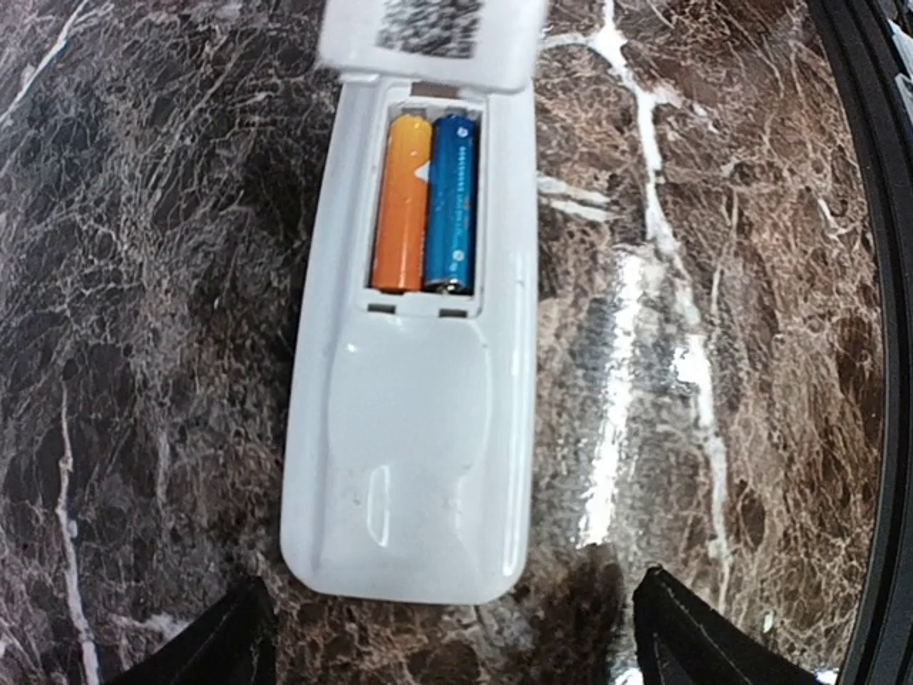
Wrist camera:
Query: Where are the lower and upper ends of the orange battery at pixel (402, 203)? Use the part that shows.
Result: (396, 292) and (410, 115)
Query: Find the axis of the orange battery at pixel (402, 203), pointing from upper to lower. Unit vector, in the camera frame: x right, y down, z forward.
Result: x=-0.03, y=0.97, z=-0.25
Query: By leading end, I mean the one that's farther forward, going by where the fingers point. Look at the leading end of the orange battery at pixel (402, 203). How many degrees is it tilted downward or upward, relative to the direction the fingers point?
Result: 52° up.
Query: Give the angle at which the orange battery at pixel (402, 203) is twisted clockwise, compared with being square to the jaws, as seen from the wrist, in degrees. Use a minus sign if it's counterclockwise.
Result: 4
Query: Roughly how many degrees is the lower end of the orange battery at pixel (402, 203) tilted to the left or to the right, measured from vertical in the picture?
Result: 5° left.
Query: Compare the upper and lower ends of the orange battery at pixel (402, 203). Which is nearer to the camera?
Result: Lower.
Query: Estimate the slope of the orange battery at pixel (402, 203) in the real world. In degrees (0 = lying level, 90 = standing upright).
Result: 2°.
